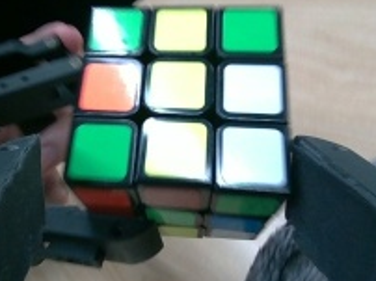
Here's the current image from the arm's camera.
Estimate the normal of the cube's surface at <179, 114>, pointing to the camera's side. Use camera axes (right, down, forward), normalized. (0.02, -0.39, -0.92)
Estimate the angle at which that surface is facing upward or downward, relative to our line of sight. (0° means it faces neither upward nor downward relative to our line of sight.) 27 degrees upward
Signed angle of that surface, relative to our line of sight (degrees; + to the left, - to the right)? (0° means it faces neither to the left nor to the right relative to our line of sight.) 0
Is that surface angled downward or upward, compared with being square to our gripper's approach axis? upward
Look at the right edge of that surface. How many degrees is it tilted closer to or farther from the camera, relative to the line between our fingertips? 6 degrees closer to the camera
